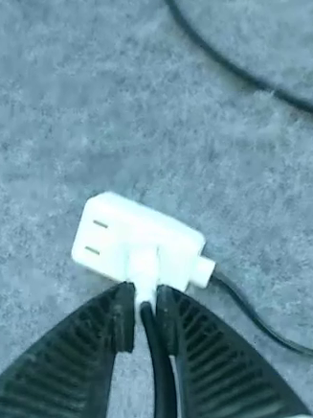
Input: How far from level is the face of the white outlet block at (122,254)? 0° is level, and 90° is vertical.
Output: 3°
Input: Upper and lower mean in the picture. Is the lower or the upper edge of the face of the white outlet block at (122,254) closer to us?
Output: upper
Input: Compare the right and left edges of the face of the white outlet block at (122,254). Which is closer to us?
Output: right
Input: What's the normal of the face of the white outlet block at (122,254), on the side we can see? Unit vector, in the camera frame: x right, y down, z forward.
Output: [-0.30, 0.21, -0.93]
